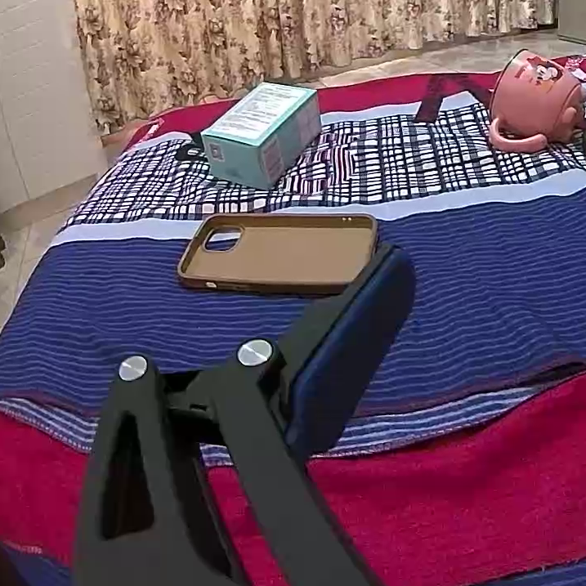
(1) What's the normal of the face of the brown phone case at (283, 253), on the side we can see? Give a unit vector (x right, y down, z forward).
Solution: (-0.29, -0.75, -0.60)
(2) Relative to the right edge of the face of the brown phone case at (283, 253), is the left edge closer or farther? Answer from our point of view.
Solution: Farther.
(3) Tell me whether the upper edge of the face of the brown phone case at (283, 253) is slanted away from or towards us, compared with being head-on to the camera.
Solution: Away.
